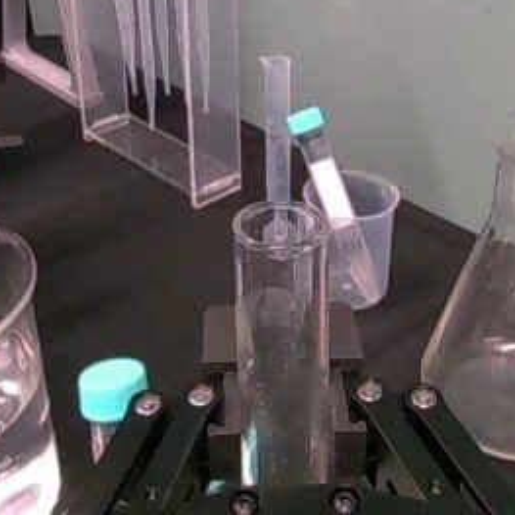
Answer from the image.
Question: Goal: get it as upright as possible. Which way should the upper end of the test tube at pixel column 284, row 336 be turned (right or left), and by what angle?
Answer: 0°

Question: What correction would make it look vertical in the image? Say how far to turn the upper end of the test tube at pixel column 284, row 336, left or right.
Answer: 0°

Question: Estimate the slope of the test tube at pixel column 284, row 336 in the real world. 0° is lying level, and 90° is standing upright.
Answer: 76°

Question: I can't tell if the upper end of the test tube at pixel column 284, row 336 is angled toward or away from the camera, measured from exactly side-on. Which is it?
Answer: Toward

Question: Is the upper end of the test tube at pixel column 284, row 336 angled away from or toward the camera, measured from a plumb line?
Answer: Away

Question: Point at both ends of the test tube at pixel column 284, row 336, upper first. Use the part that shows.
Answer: column 284, row 202 and column 284, row 486

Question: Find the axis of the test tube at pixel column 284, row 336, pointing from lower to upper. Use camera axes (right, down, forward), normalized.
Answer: [0.00, -0.93, -0.37]

